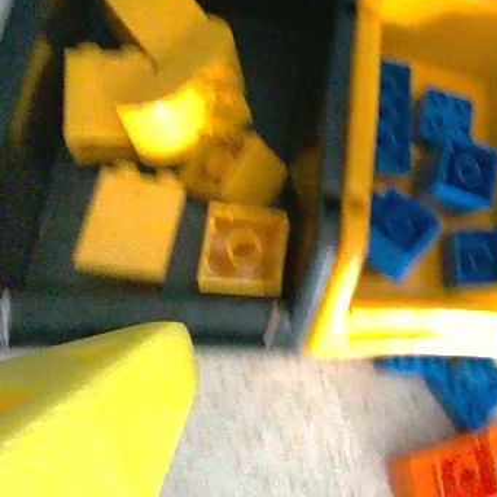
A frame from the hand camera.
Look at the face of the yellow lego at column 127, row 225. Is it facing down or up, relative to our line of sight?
up
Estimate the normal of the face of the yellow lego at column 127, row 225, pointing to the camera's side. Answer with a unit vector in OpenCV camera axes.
x=0.14, y=-0.14, z=-0.98
